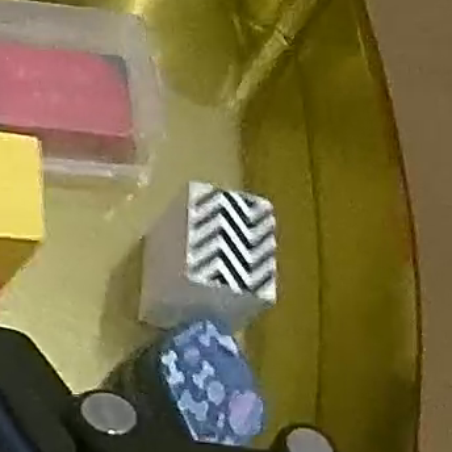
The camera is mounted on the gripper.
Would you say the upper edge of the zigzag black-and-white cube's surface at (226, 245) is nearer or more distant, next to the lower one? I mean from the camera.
More distant.

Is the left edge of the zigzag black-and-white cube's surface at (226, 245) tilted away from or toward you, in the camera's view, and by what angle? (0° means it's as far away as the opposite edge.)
Toward me by 32 deg.

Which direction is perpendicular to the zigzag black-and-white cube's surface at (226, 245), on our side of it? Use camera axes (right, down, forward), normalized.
[0.48, -0.42, -0.77]

